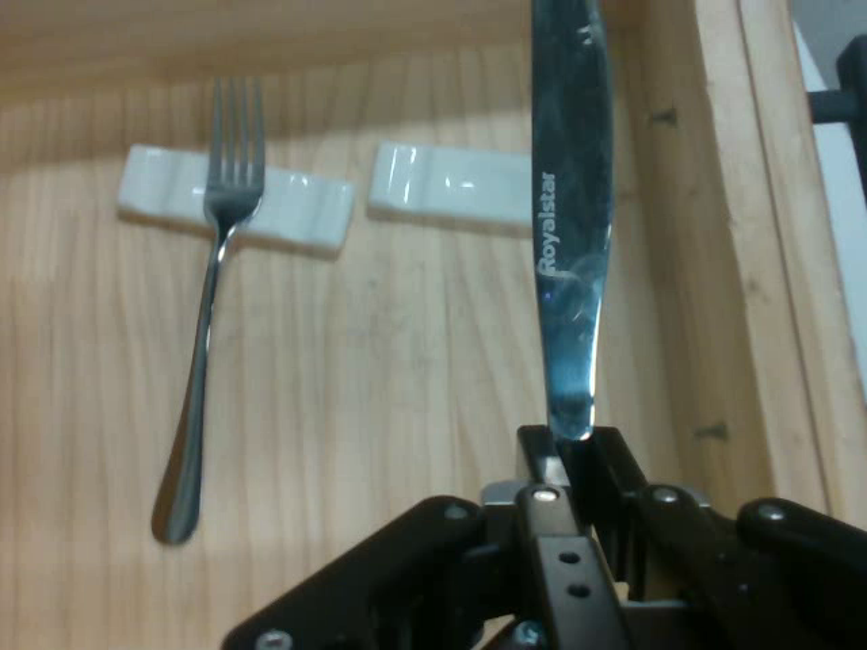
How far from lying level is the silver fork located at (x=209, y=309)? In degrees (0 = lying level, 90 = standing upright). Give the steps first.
Ends: upper (x=249, y=78); lower (x=167, y=543)
Axis, lower to upper (right, down, forward): x=0.14, y=-0.98, z=0.11
Up: x=-0.11, y=-0.22, z=-0.97
Result: 6°
